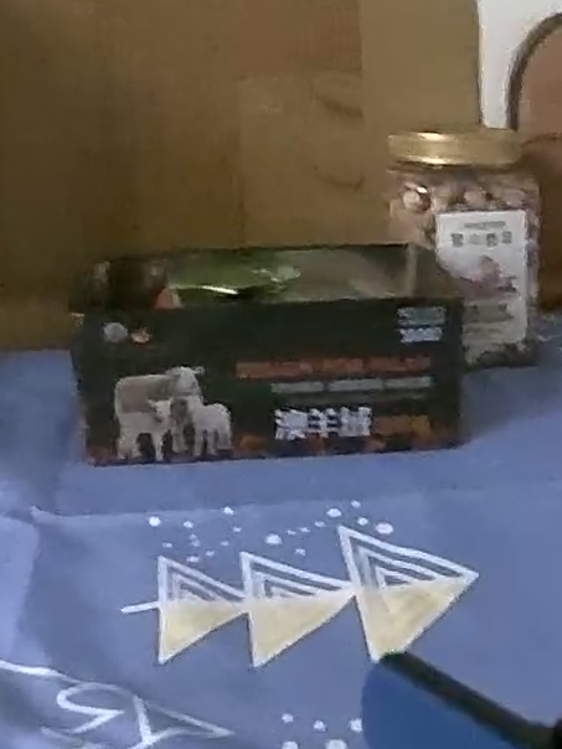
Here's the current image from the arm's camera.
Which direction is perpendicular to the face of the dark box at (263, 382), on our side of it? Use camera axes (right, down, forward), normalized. x=0.07, y=0.33, z=-0.94
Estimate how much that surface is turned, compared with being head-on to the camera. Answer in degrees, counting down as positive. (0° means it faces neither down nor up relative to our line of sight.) 20
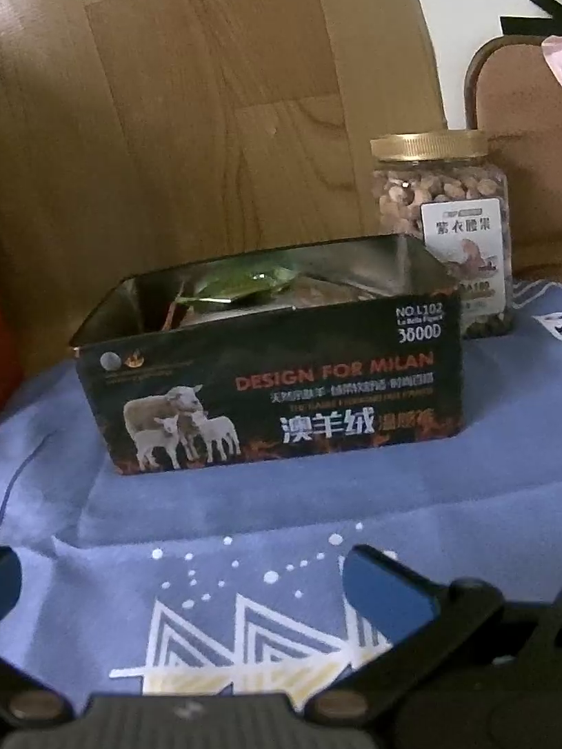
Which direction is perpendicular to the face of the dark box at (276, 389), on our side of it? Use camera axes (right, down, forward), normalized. x=0.01, y=0.46, z=-0.89
